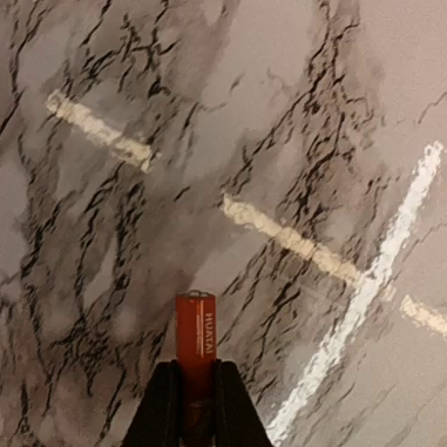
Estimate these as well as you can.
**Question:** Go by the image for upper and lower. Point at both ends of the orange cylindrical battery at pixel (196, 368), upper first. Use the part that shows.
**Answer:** (194, 291) and (198, 446)

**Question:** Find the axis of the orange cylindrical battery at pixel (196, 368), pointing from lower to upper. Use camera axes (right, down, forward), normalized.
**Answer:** x=-0.04, y=-0.99, z=0.12

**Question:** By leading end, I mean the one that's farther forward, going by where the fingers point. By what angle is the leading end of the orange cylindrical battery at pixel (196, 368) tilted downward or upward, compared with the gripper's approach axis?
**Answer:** 52 deg up

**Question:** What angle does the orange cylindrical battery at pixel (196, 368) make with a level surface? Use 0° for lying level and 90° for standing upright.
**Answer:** 13 deg

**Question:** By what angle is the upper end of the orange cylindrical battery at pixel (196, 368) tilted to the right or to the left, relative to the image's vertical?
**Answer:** 2 deg left

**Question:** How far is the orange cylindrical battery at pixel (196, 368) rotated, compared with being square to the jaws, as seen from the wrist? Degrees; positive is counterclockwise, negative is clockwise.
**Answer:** 1

